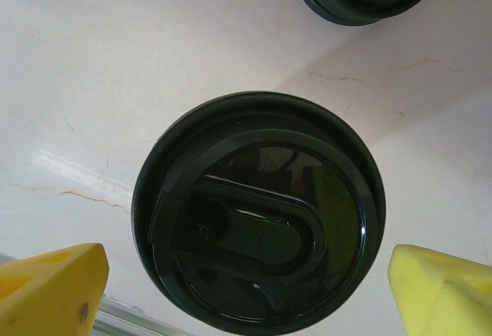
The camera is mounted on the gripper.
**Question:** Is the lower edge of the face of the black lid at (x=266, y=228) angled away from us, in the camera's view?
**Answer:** yep

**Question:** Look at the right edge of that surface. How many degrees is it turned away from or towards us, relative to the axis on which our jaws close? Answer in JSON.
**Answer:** {"direction": "away", "degrees": 8}

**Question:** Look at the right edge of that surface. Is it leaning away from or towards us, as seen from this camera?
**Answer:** away

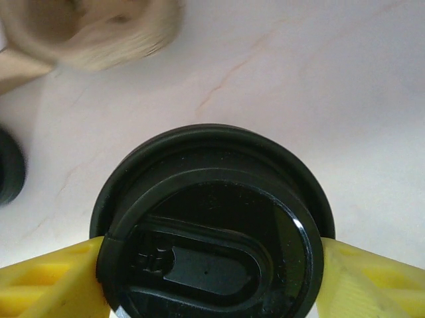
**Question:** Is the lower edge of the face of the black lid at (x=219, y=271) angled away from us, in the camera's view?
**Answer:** yep

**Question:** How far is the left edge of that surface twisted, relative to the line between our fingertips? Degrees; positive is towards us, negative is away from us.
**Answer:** 1

